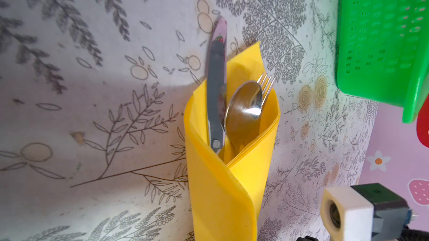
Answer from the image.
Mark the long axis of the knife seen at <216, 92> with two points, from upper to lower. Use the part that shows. <218, 16> and <214, 153>
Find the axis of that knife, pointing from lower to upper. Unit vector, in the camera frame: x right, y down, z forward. x=0.05, y=-1.00, z=0.06
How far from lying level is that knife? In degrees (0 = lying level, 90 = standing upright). 6°
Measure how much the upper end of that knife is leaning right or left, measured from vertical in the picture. 2° right
